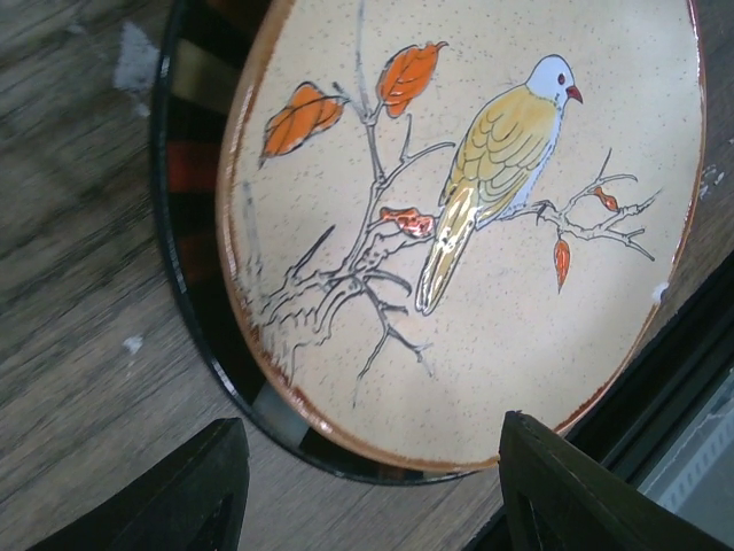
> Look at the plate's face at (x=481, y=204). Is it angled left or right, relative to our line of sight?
Right.
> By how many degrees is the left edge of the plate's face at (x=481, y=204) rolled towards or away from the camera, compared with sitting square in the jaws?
28 degrees towards.
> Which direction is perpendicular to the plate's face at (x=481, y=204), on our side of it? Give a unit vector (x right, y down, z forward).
x=0.46, y=0.21, z=-0.86
